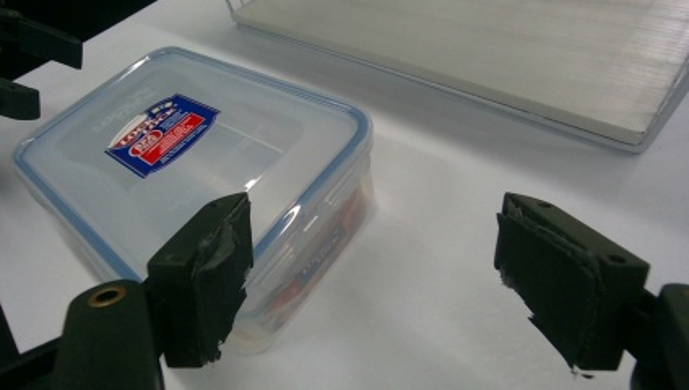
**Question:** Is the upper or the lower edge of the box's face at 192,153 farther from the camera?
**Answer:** upper

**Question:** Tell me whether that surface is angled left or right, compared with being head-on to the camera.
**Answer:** left

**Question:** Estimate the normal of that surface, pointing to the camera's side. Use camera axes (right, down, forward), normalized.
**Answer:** (-0.16, -0.54, -0.83)

